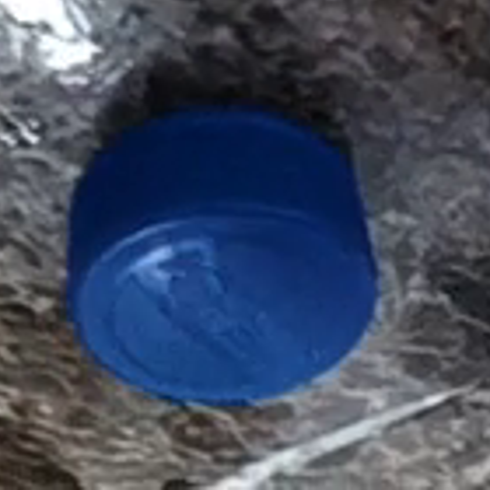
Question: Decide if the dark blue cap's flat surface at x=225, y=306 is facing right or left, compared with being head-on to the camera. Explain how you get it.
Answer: Normal (right, down, forward): [0.12, 0.71, -0.69]
Result: right

